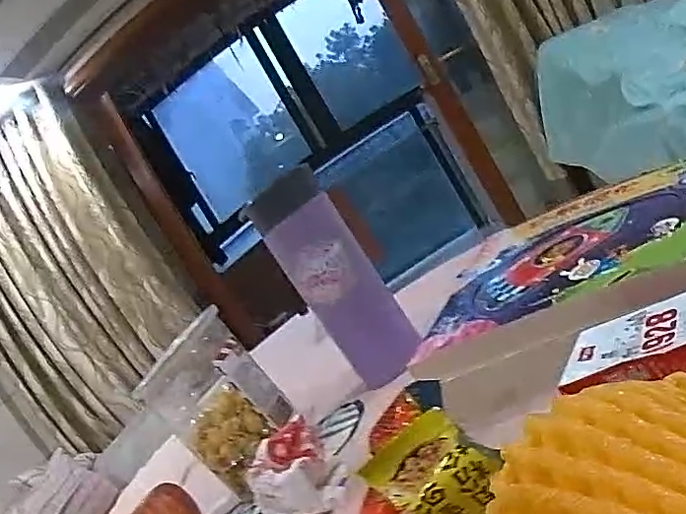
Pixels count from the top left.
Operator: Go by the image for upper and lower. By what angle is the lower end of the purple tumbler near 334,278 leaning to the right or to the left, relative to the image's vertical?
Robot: right by 32°
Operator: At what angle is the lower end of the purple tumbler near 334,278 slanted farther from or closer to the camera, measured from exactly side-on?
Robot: farther by 3°
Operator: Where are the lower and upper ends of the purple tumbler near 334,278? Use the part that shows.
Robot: 398,375 and 275,181
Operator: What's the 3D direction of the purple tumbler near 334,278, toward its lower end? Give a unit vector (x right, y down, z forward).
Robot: (0.55, 0.83, 0.03)
